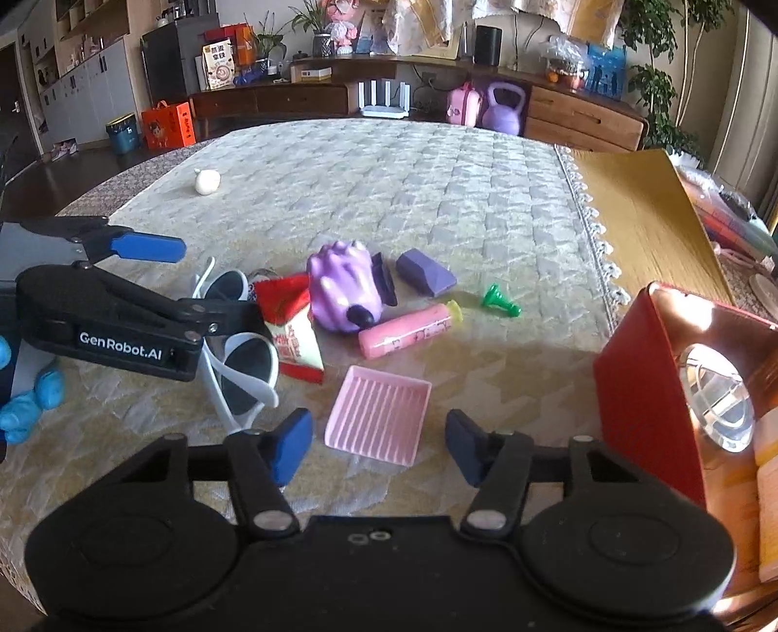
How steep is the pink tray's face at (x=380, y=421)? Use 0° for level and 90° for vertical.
8°

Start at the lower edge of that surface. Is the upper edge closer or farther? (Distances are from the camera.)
farther

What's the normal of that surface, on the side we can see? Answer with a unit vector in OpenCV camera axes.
(0.06, -0.59, -0.81)

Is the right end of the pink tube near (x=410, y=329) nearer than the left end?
no

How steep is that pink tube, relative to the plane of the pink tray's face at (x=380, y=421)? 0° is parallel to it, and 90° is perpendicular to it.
3°

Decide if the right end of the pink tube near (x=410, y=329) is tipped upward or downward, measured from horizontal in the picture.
upward

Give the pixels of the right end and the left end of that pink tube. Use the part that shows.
(x=460, y=309) and (x=360, y=348)

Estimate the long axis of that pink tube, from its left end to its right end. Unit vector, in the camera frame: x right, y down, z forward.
(0.87, -0.32, 0.37)

